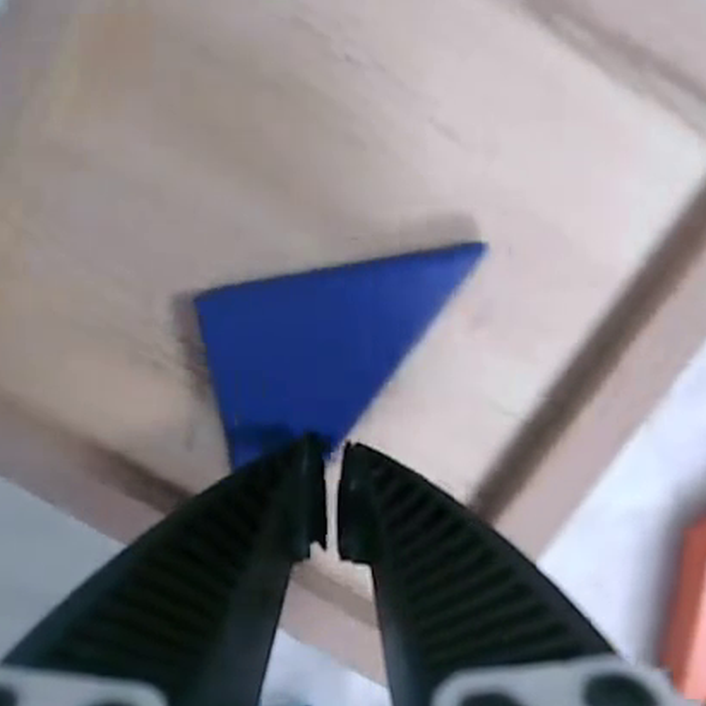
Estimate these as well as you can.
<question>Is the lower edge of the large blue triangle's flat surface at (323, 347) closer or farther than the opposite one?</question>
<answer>Farther.</answer>
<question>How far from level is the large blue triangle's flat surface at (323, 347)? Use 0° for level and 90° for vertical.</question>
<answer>2 degrees.</answer>
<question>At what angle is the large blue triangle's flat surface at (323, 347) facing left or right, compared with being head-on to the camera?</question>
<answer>7 degrees left.</answer>
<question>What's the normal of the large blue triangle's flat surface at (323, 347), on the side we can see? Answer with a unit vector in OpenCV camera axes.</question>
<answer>[-0.08, 0.27, -0.96]</answer>
